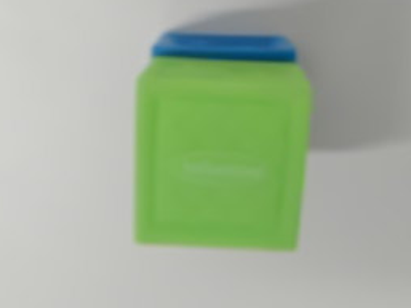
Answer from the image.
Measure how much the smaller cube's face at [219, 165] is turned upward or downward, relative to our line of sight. 14° downward
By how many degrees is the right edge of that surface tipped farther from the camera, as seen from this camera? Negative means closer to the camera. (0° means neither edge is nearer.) -1
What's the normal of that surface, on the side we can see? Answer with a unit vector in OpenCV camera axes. x=-0.04, y=0.22, z=-0.97
